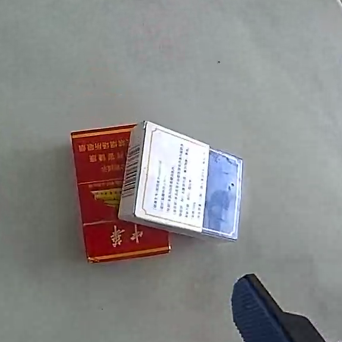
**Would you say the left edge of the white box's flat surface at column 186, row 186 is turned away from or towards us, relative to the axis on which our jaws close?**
towards us

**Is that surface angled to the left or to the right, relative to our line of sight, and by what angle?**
37 degrees to the right

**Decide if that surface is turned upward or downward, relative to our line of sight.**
upward

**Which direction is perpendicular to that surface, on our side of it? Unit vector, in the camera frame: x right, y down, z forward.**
[0.56, -0.20, -0.80]

